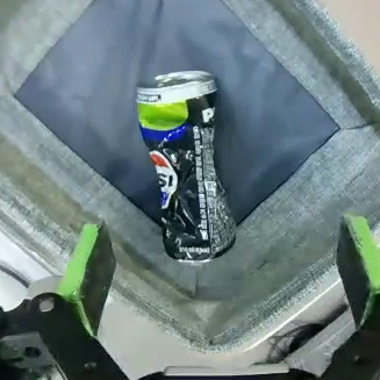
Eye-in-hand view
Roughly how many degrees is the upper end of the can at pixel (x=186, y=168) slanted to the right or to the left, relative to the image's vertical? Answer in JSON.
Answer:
{"direction": "left", "degrees": 11}
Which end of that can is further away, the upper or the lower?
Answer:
Lower.
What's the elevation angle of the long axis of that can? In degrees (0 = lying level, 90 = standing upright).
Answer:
0°.
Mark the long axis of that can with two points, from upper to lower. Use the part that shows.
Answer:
(x=168, y=73) and (x=204, y=263)
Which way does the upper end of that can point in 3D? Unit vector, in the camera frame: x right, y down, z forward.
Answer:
[-0.17, -0.91, -0.39]
